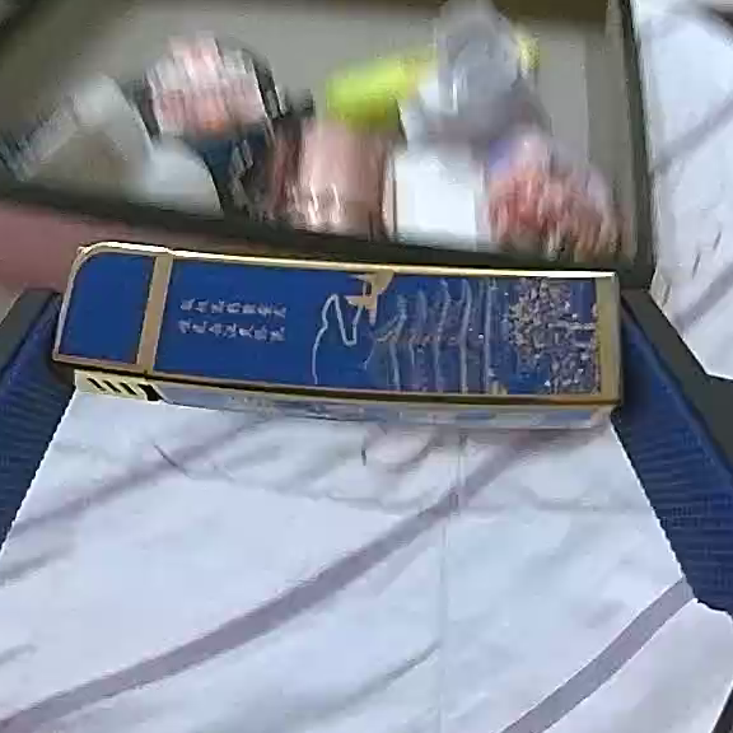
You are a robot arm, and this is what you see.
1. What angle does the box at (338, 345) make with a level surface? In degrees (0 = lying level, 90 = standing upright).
4°.
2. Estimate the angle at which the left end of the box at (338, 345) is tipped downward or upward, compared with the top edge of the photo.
4° up.
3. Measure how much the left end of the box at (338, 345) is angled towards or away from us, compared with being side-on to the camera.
3° away.
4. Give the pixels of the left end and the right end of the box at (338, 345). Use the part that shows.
(56, 314) and (621, 354)
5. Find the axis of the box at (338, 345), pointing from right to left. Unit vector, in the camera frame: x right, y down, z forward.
x=-1.00, y=-0.07, z=0.00
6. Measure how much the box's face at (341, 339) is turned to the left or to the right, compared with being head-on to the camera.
1° left.
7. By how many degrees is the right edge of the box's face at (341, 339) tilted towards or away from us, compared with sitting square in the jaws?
2° towards.
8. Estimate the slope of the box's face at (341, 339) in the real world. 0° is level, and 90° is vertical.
22°.
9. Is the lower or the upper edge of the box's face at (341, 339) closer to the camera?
Lower.
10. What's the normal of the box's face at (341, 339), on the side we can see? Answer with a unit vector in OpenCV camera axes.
x=0.01, y=-0.21, z=-0.98
